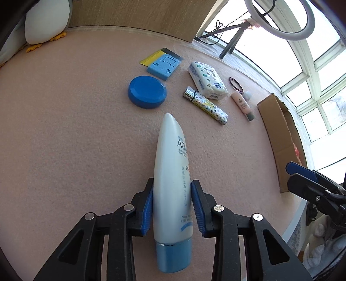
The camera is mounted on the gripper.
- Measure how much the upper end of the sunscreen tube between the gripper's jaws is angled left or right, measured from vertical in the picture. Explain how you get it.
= Ends: upper <170, 113>; lower <174, 272>
Result: 1° left
